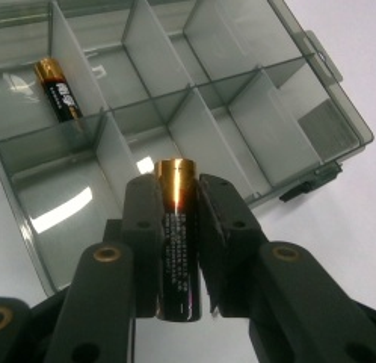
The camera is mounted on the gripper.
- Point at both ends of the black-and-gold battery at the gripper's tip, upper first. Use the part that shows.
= x=180, y=159 and x=180, y=321
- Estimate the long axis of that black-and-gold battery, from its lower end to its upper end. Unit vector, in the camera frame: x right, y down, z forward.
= (0.00, -0.97, 0.24)
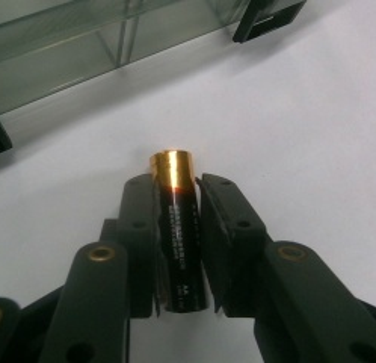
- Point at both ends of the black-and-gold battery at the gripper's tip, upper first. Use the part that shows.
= x=171, y=149 and x=185, y=312
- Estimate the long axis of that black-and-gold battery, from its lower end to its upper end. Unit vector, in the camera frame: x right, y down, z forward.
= (-0.09, -0.98, 0.15)
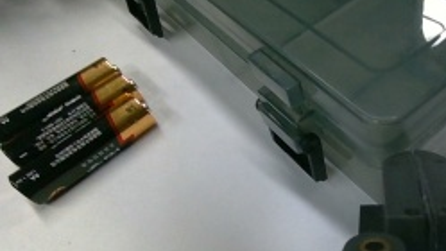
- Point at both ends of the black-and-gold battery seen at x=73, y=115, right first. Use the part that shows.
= x=130, y=80 and x=6, y=156
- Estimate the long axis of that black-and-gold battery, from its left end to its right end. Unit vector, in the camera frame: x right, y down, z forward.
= (0.75, -0.62, 0.22)
